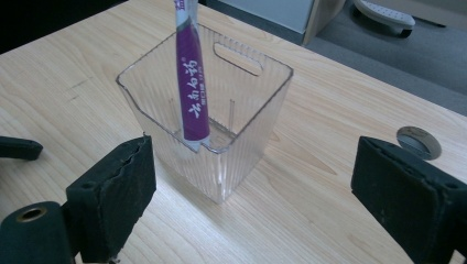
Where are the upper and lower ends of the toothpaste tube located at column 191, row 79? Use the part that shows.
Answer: column 185, row 0 and column 197, row 150
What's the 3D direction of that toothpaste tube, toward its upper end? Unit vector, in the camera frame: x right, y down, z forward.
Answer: [0.02, -0.85, -0.53]
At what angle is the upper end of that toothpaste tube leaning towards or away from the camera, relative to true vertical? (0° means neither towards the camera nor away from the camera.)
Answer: away by 21°
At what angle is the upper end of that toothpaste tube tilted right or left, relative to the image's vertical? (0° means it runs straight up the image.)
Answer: left by 4°
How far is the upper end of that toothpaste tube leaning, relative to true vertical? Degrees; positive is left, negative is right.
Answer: -4
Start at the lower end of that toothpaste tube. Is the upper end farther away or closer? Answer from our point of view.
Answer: closer
